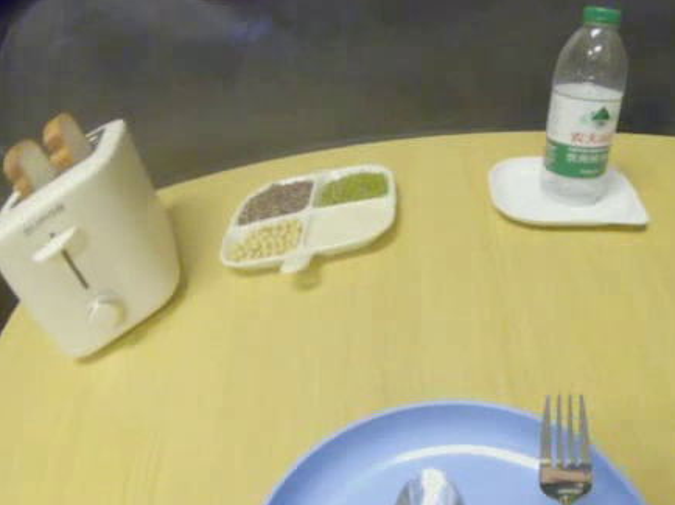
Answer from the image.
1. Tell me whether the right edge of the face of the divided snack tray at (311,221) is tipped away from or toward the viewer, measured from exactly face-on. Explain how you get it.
Normal (right, down, forward): [-0.18, -0.76, -0.62]
Result: toward
